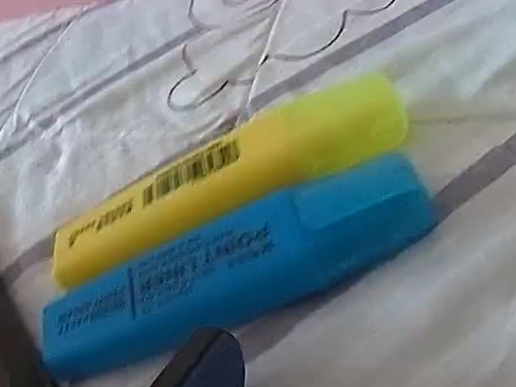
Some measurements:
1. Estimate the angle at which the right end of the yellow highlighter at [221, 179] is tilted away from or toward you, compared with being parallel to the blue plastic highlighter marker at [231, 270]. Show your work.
Ends: right [399, 98]; left [50, 267]
Axis, left to right (right, down, forward): [0.90, -0.42, -0.14]
Other ends: right [428, 190]; left [39, 349]
Other axis, left to right: [0.92, -0.37, -0.15]
Result: 1° away
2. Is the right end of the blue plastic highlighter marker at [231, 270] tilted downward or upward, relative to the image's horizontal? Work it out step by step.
Ends: right [428, 190]; left [39, 349]
Result: up
